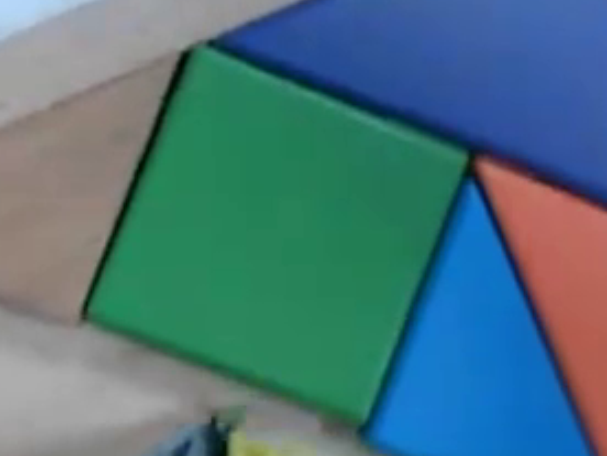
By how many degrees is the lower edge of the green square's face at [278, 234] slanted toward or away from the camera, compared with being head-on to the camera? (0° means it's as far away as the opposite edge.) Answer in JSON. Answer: {"direction": "toward", "degrees": 4}
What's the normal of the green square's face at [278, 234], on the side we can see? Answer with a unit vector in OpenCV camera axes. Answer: (0.04, -0.08, -1.00)
